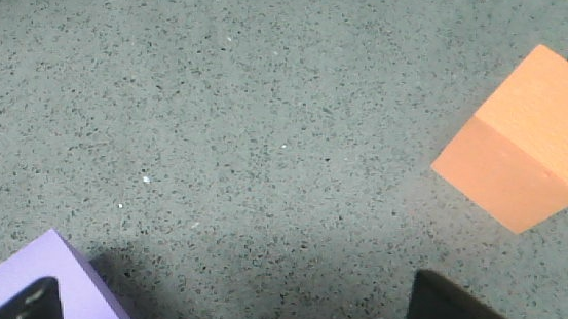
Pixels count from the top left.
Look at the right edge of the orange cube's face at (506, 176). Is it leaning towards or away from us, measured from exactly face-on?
Towards.
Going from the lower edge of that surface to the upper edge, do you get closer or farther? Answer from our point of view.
Closer.
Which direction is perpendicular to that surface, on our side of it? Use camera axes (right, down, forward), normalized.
x=-0.67, y=0.64, z=-0.37
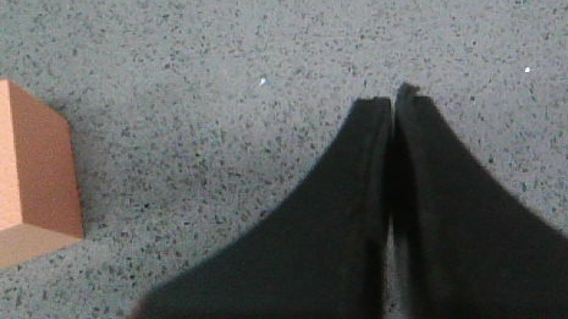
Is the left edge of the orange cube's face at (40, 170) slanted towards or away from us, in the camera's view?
Towards.
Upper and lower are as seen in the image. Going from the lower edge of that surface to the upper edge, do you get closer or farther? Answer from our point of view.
Farther.
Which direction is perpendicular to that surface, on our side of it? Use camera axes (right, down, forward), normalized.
x=0.95, y=-0.32, z=-0.03
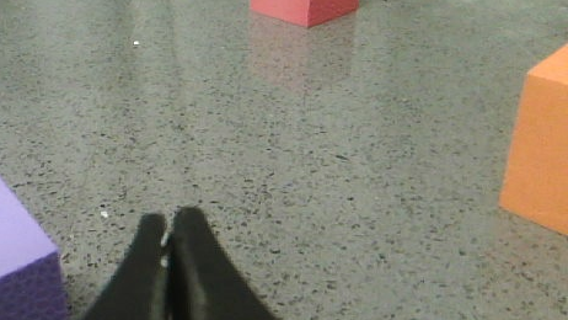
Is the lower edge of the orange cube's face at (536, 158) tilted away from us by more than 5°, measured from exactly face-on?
Yes.
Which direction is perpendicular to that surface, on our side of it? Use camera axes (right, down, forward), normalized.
x=-0.65, y=0.38, z=-0.66
